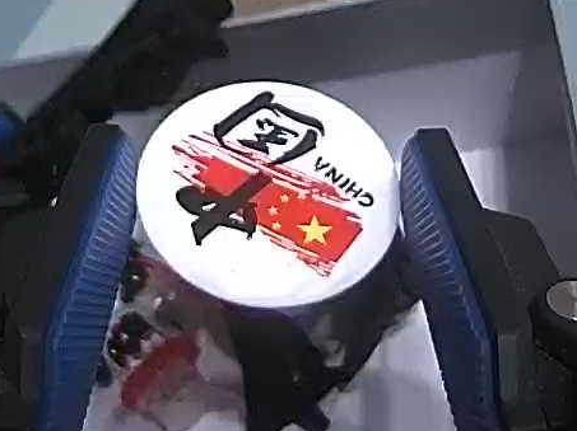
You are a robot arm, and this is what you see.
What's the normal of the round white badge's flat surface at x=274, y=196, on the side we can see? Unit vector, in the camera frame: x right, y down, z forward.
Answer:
(0.06, -0.42, -0.90)
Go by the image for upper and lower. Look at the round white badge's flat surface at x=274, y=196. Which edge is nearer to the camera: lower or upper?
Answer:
Lower.
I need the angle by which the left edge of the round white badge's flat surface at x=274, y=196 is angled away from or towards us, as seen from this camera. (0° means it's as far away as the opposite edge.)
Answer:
Towards by 3°.
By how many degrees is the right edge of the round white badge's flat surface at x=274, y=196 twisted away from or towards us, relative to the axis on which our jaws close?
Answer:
Away by 2°.
